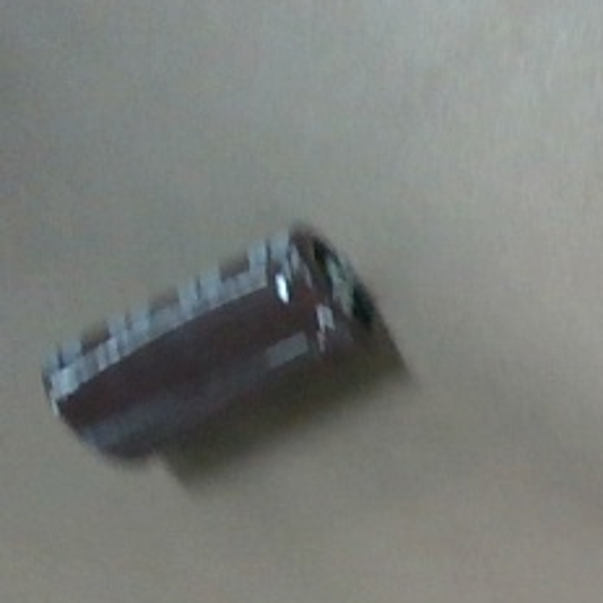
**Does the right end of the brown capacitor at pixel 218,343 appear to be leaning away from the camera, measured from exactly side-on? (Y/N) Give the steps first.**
Ends: right 352,271; left 67,423
Axis, left to right (right, down, forward): (0.81, -0.50, -0.29)
Result: N

